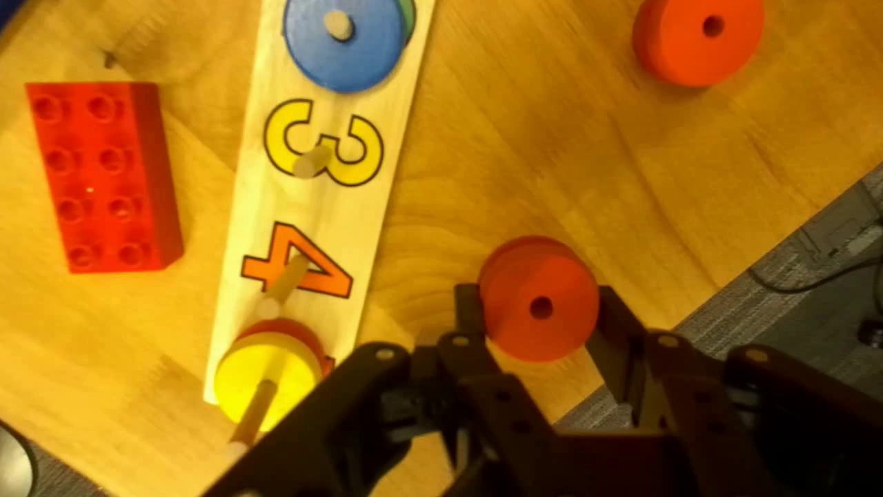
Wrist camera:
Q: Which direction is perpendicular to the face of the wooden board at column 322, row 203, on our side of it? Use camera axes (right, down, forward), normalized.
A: [0.07, 0.31, -0.95]
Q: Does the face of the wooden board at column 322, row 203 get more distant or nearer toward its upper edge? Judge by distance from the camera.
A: nearer
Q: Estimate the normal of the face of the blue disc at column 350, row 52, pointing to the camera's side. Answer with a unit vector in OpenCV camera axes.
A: [0.08, 0.44, -0.89]
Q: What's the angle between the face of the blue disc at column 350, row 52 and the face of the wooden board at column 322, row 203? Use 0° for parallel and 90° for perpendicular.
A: 8 degrees
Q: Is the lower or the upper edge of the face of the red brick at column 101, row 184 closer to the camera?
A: upper
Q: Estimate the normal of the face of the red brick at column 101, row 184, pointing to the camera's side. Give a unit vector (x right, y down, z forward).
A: [0.13, 0.29, -0.95]
